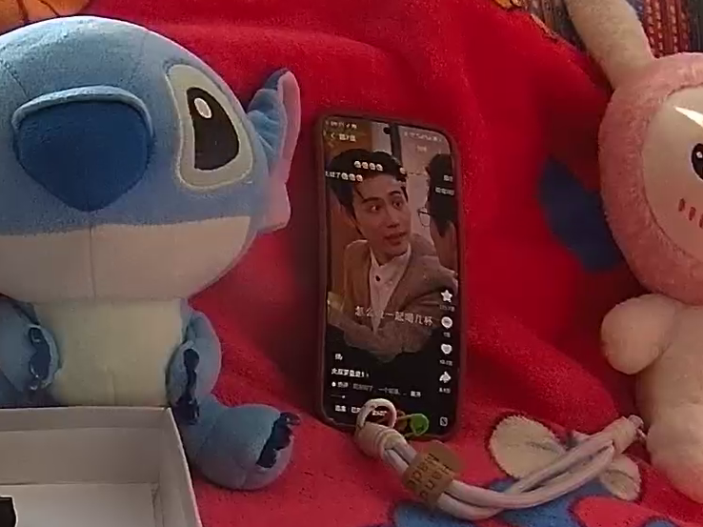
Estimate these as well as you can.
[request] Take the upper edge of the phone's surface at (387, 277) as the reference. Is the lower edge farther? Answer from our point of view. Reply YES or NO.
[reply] NO
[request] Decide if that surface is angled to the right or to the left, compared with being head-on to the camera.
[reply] to the right
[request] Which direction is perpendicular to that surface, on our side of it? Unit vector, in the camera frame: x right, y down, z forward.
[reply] (0.21, -0.19, -0.96)
